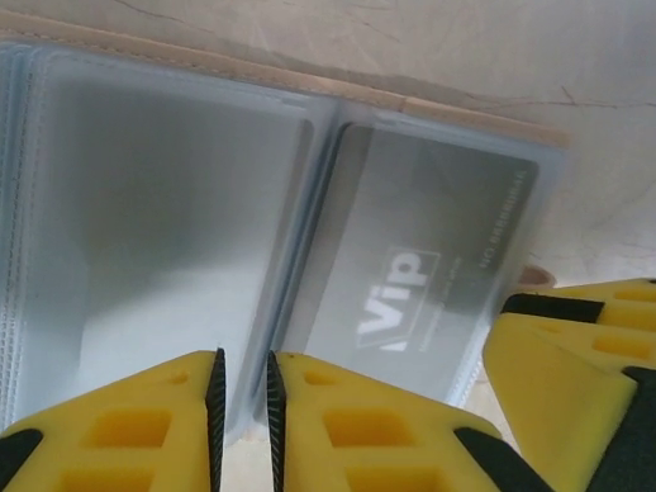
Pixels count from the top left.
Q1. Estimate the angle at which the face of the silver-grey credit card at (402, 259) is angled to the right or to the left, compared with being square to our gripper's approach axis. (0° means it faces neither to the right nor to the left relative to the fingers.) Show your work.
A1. Normal (right, down, forward): [0.35, 0.42, -0.84]
Fingers: [-0.15, -0.54, 0.83]
Result: Right by 12 degrees.

